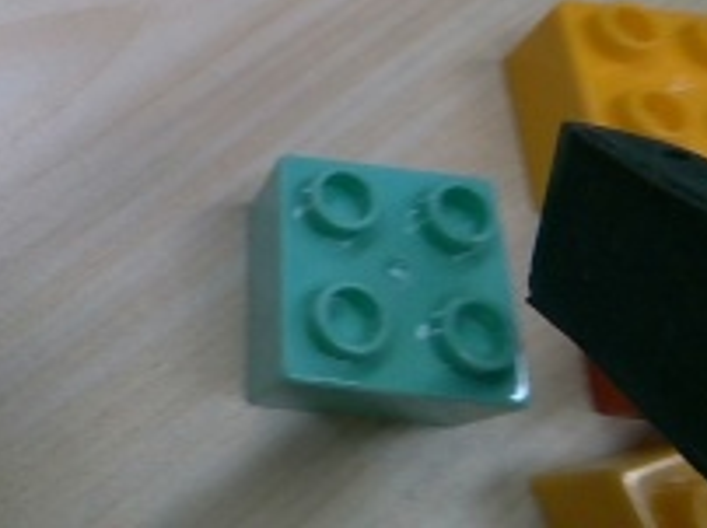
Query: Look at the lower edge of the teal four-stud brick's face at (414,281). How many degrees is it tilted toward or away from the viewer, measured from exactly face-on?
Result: 18 degrees toward
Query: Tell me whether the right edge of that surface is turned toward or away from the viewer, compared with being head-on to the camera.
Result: away
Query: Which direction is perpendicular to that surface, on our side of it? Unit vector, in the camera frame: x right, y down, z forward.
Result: x=0.34, y=-0.30, z=-0.89
